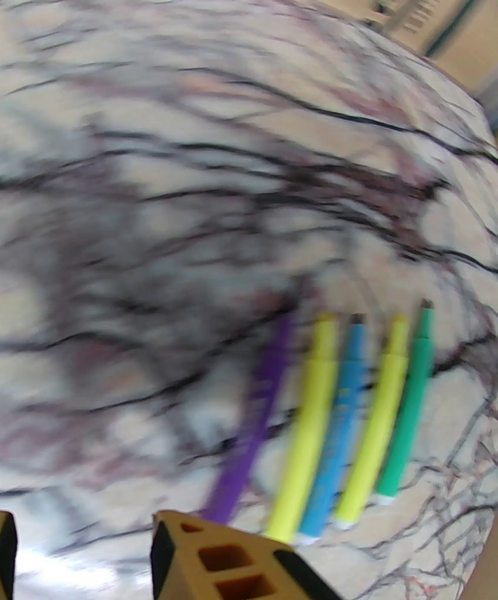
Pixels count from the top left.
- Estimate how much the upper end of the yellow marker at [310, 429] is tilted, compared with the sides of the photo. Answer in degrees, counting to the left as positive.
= -13
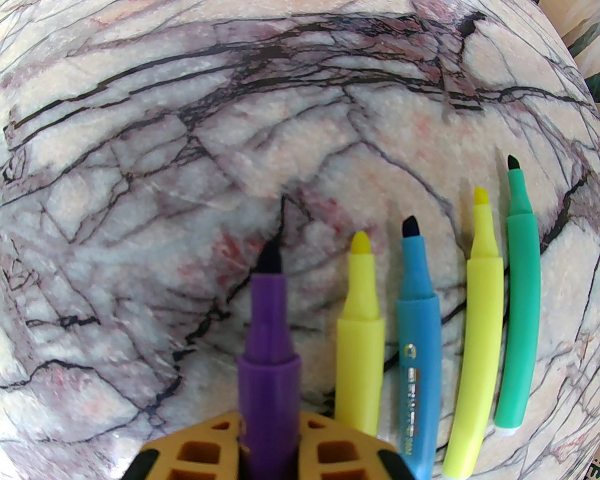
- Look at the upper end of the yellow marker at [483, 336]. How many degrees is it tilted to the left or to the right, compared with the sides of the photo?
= 5 degrees to the right
